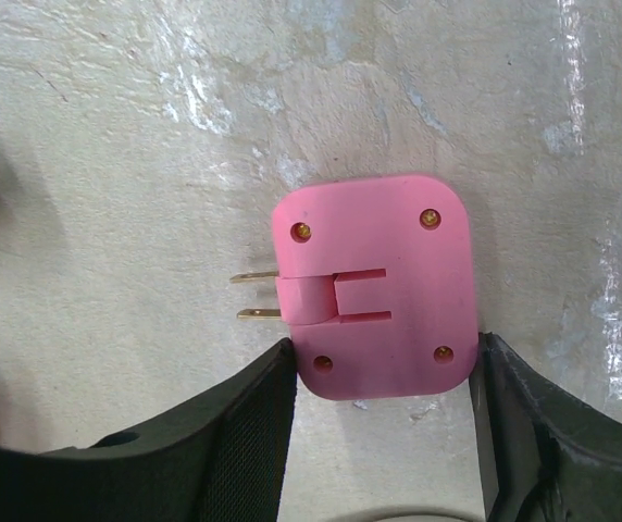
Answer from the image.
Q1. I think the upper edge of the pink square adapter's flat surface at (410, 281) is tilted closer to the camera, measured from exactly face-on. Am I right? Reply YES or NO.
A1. YES

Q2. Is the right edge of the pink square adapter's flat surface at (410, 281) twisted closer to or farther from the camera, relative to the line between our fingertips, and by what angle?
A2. 0°.

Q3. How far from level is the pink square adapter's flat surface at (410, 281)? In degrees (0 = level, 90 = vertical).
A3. 5°.

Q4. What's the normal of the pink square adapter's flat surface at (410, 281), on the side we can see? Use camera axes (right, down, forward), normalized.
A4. (-0.22, 0.18, -0.96)

